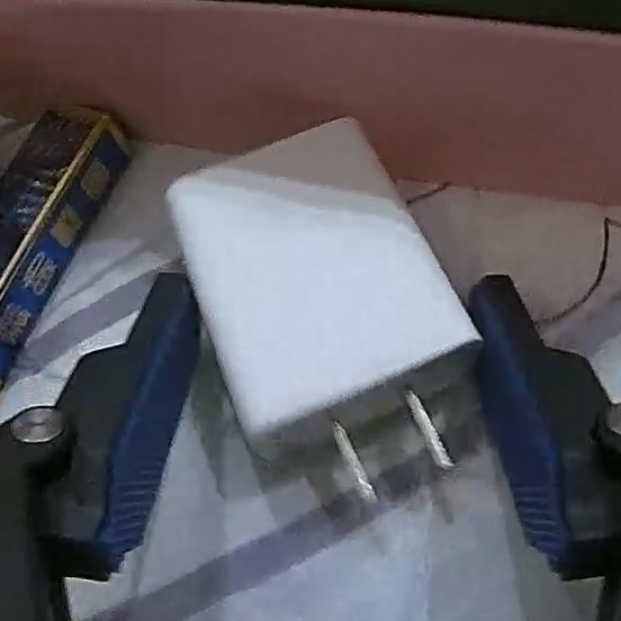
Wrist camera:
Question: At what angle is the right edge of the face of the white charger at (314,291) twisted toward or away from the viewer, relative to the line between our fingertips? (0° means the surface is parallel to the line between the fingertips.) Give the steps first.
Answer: Normal (right, down, forward): (-0.11, -0.40, -0.91)
Line between the fingertips: (1.00, 0.01, -0.02)
Result: Toward the viewer by 5 degrees.

